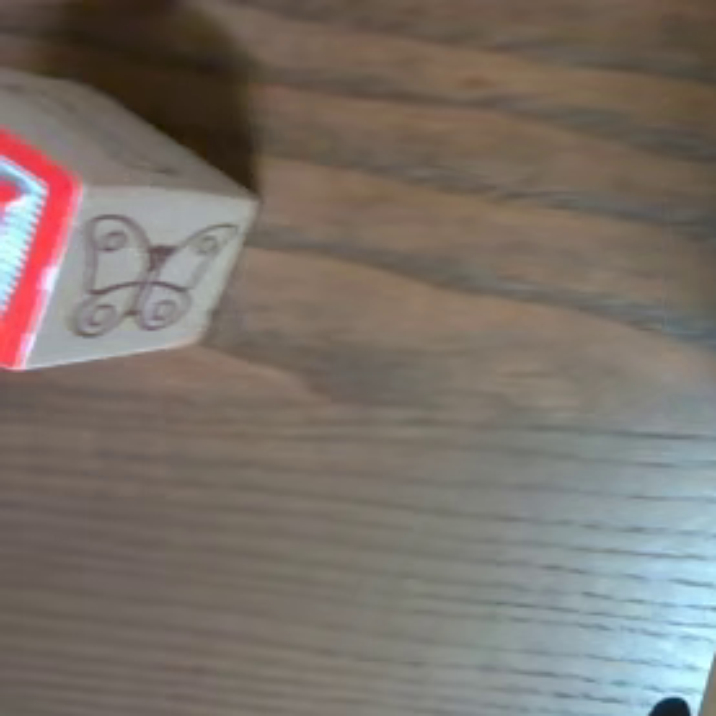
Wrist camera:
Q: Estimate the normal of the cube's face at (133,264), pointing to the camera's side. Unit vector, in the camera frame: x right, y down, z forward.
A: [0.76, 0.52, -0.40]
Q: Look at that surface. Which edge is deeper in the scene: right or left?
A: the right edge
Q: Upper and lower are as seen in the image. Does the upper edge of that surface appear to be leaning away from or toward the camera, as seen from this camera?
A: toward the camera
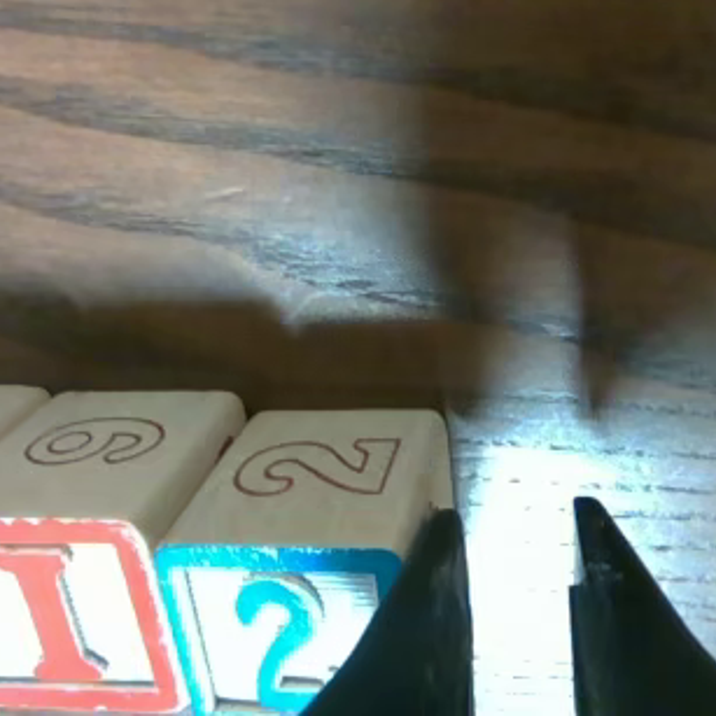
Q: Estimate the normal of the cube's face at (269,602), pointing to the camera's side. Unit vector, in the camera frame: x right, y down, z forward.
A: [-0.25, 0.41, -0.88]
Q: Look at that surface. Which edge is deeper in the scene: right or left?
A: the left edge
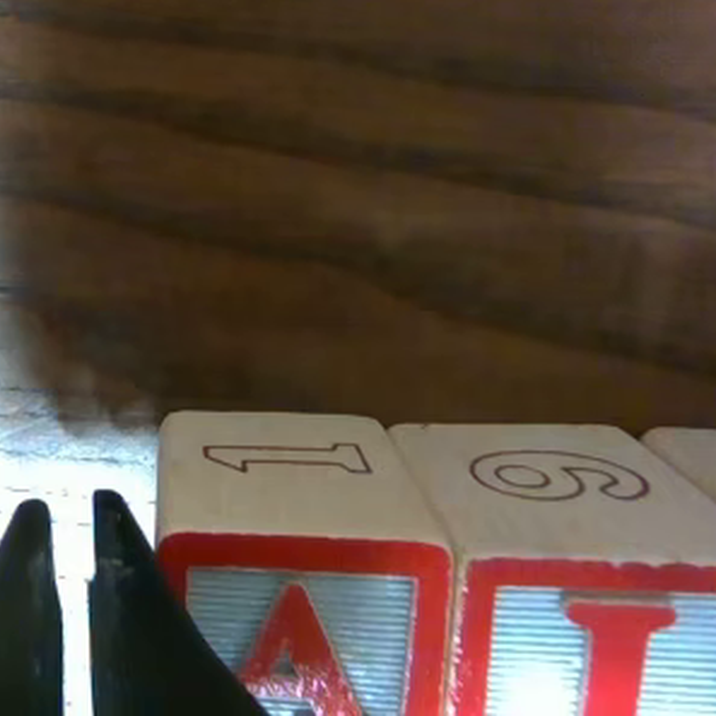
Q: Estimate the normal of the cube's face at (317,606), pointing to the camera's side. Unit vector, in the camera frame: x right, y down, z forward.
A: [0.22, 0.24, -0.94]
